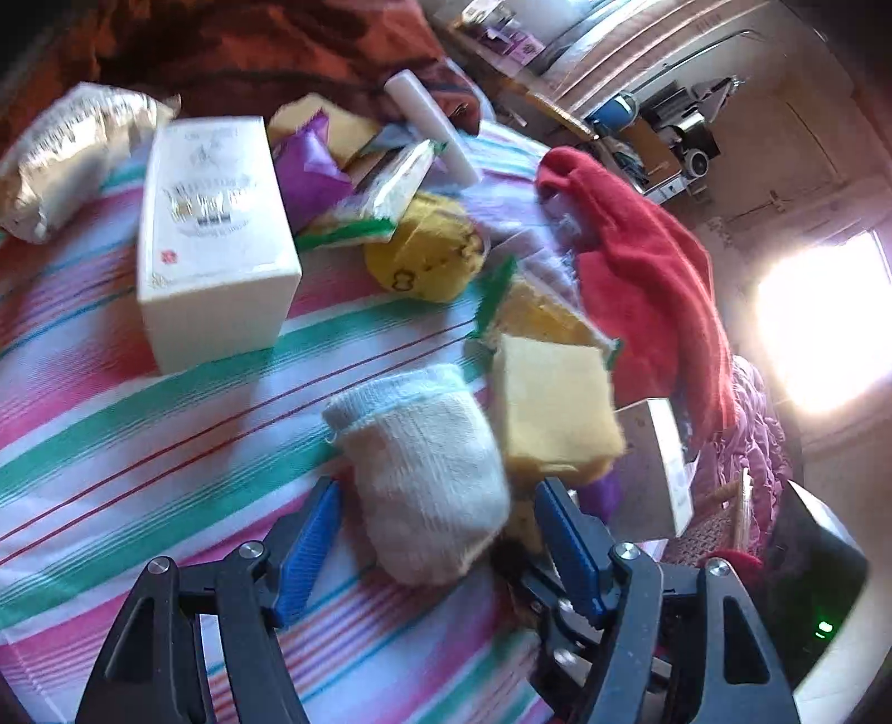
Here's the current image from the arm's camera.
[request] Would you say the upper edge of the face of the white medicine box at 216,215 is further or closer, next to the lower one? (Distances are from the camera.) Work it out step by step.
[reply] Normal (right, down, forward): (0.57, -0.37, -0.73)
Result: further
